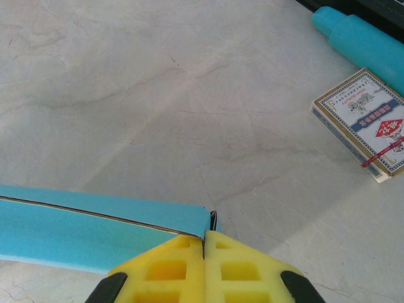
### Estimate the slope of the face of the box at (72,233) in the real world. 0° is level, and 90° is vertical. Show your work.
Normal (right, down, forward): [-0.19, -0.04, -0.98]
Up: [-0.21, -0.35, -0.91]
Result: 18°

